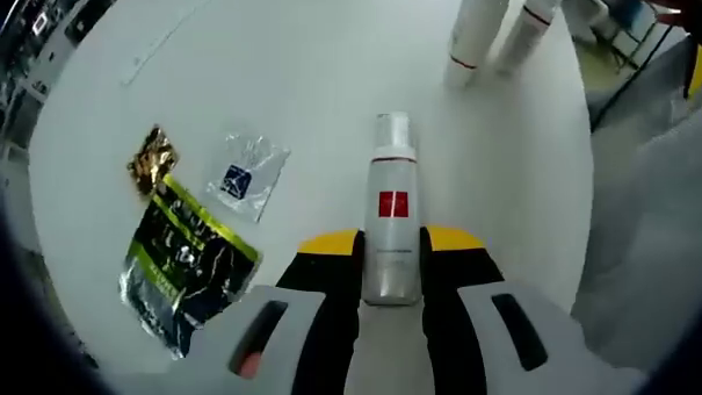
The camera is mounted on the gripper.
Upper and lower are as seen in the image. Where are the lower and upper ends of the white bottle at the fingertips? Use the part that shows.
(390, 305) and (393, 113)
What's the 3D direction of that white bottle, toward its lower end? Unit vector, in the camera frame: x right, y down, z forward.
x=-0.12, y=0.86, z=-0.50
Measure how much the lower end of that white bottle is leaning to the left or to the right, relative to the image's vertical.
1° to the left
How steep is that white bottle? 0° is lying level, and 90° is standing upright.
19°
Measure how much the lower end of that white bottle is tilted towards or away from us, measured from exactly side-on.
33° towards us
